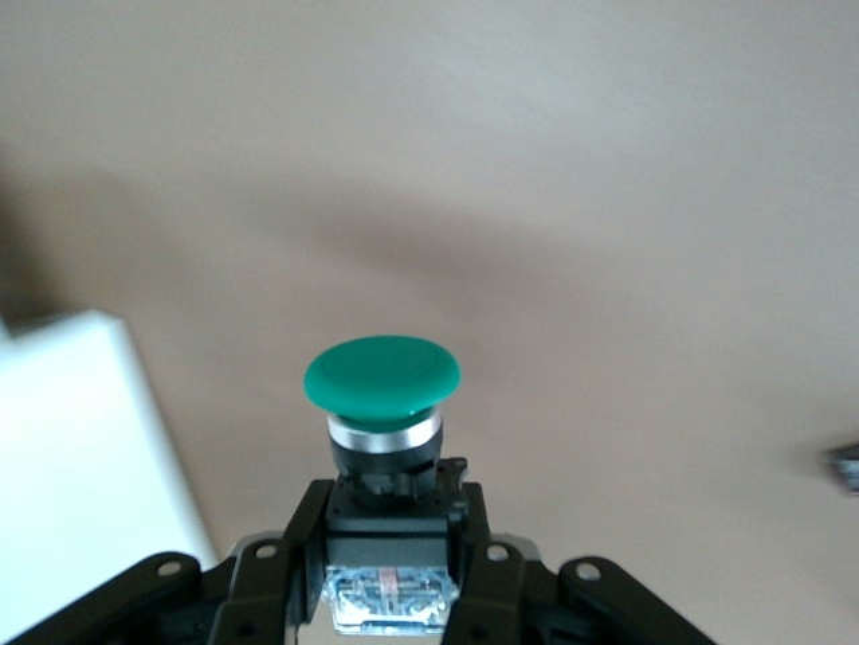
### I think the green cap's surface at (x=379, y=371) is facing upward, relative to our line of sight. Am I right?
yes

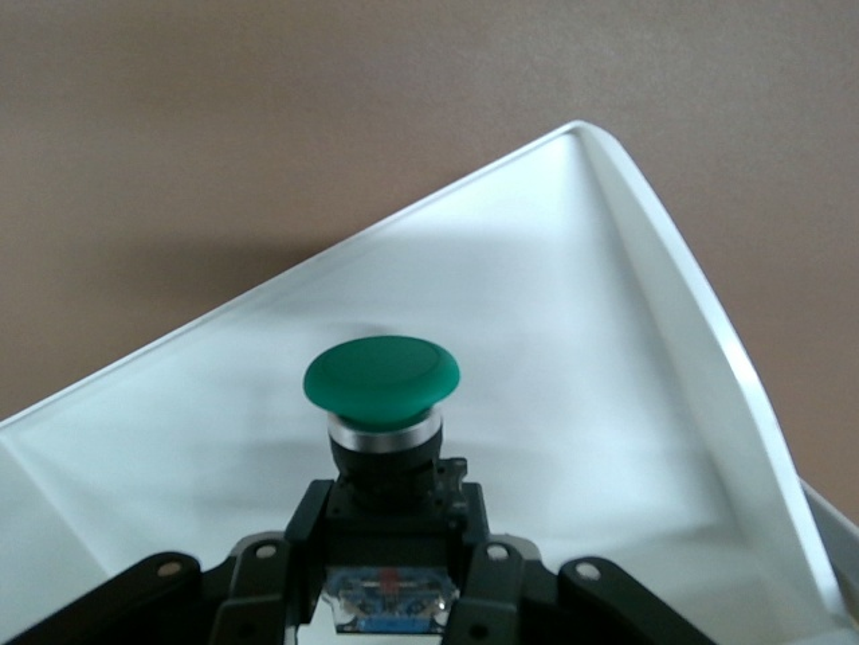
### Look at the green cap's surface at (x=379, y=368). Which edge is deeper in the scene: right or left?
left

